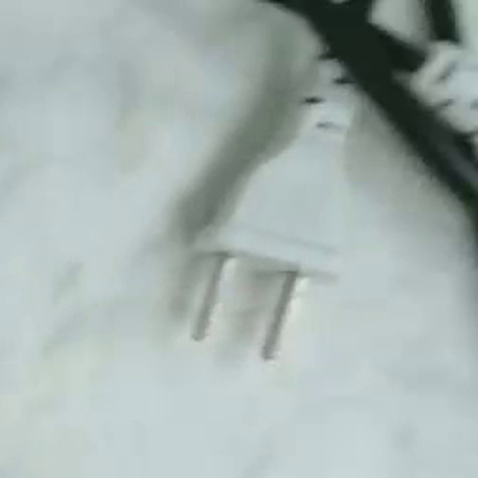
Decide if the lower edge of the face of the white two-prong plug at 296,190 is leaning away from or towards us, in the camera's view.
towards
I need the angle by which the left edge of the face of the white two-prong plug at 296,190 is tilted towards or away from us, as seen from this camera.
19 deg towards
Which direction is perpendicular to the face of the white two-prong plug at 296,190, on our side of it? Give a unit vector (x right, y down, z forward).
(0.27, -0.24, -0.93)
